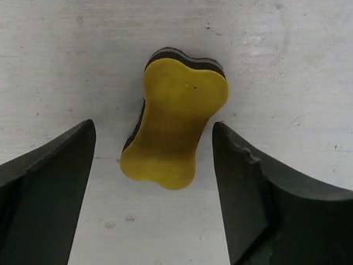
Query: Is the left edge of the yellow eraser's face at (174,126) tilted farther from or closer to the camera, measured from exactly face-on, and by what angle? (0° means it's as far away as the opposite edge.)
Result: Farther by 1°
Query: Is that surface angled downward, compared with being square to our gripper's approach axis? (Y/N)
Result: N
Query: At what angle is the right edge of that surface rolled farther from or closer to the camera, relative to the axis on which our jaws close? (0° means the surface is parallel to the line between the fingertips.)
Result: Closer by 2°
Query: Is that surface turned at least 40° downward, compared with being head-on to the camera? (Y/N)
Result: N
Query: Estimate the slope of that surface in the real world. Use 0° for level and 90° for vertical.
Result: 1°
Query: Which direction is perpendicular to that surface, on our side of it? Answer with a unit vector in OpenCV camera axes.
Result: (-0.01, 0.54, -0.84)
